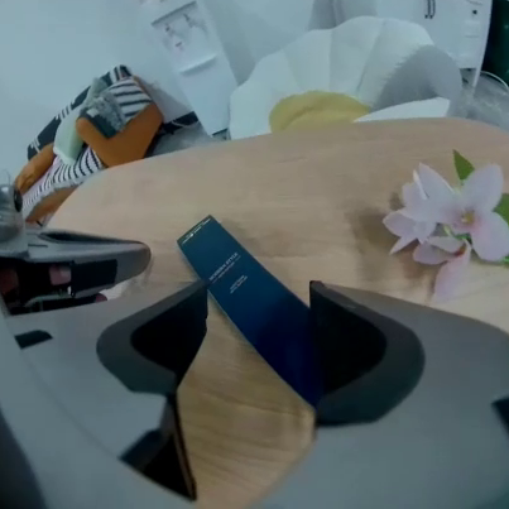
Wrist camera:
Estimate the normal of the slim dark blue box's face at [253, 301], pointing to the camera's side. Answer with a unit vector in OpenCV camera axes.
x=-0.29, y=-0.32, z=-0.90
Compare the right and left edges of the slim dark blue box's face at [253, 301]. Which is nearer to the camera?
Right
